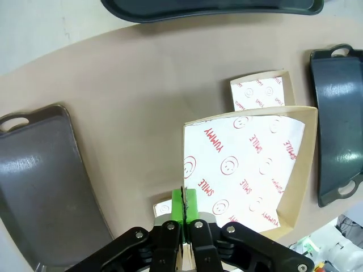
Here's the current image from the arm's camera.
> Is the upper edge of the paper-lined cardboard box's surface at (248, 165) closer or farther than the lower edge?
Closer.
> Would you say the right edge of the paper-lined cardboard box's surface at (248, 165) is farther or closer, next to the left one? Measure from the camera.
Farther.
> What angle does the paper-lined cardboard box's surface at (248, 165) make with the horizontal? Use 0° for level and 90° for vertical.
11 degrees.
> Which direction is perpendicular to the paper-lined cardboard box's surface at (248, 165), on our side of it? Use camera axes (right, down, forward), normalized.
[0.28, 0.24, -0.93]
